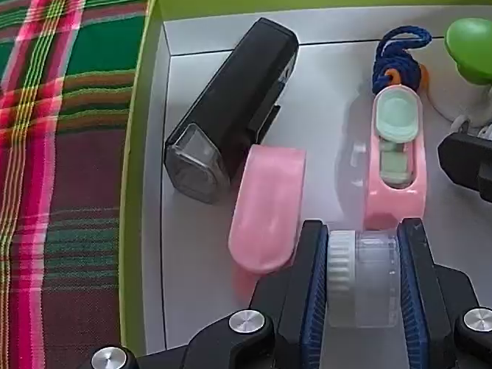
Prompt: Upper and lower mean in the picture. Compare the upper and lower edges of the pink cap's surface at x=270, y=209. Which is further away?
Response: upper

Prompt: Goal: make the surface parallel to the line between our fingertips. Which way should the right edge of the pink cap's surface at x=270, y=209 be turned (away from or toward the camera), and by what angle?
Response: turn it toward the camera by 9°

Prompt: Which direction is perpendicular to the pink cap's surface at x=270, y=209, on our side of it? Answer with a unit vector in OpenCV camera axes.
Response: [-0.02, -0.57, -0.82]

